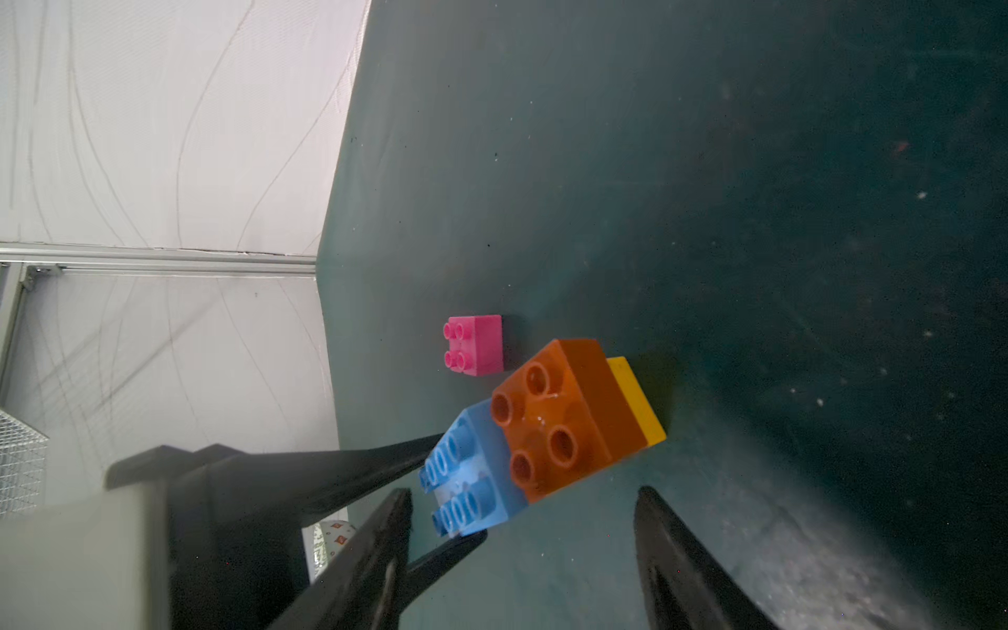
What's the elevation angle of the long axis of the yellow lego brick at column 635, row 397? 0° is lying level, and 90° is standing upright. 3°.
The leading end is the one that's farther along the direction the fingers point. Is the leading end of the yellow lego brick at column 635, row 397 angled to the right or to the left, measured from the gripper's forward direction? Left.
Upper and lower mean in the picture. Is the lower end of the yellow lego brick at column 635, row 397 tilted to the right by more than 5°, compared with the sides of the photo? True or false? True.
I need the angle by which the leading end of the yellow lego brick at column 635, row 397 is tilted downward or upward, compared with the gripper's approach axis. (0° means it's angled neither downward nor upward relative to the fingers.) Up by 38°.
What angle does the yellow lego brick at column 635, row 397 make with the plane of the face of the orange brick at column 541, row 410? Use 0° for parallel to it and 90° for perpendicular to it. 6°.
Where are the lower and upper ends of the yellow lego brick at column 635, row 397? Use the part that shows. column 659, row 442 and column 613, row 355
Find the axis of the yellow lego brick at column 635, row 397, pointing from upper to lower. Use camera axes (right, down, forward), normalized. (0.36, 0.84, -0.40)
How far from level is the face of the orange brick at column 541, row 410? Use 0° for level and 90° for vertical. 11°.
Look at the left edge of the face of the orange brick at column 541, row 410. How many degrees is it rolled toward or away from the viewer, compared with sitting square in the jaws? Away by 46°.
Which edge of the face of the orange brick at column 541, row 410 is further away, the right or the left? Left.
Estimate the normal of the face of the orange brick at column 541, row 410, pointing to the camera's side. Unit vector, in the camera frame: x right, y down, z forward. (-0.73, -0.12, -0.67)
